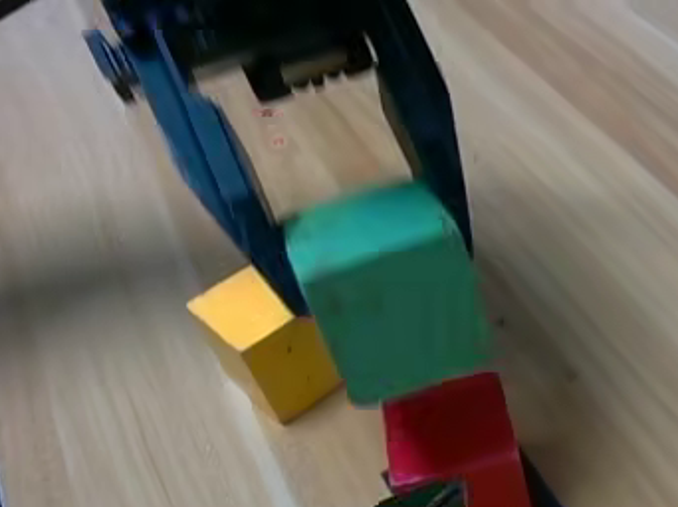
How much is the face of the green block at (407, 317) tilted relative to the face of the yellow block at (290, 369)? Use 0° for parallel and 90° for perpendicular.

24°

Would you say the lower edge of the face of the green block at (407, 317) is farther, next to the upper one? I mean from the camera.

Yes

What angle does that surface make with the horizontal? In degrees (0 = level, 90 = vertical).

75°

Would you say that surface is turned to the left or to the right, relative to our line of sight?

Right

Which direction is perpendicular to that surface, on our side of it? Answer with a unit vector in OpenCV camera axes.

[0.10, 0.33, -0.94]

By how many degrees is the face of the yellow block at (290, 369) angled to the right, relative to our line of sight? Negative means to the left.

31

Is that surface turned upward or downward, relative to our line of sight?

Down

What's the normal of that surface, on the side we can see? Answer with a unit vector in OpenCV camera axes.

[0.50, 0.32, -0.80]

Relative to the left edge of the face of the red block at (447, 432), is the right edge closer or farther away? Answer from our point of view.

Closer

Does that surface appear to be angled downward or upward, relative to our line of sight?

Up

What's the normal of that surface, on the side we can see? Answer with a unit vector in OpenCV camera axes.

[-0.27, -0.75, -0.61]

